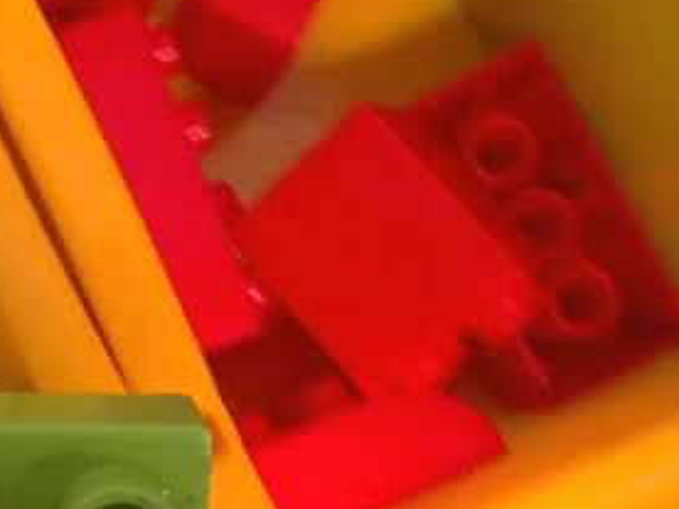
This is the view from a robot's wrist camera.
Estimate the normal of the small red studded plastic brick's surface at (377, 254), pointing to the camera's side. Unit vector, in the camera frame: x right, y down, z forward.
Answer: x=-0.28, y=0.15, z=-0.95
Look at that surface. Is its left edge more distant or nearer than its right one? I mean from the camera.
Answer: More distant
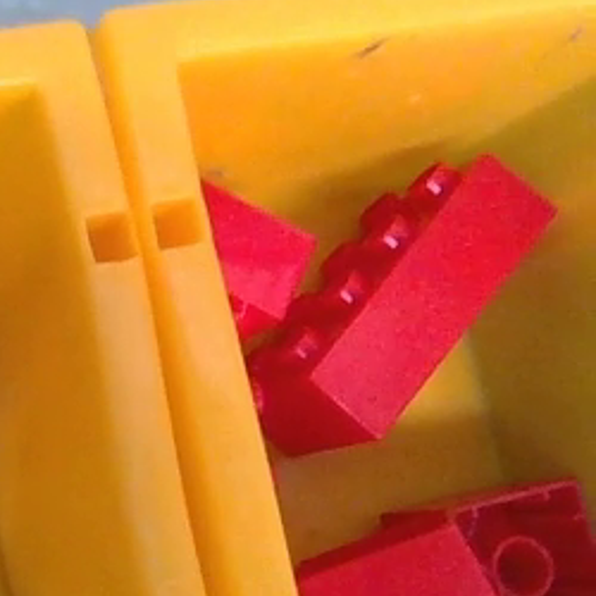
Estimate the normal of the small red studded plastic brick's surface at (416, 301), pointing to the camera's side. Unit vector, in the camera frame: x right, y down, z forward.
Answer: x=0.51, y=-0.25, z=-0.82
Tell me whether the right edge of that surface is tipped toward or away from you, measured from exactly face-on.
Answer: Away from me
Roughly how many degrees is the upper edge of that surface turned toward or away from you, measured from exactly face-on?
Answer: Away from me by 17°
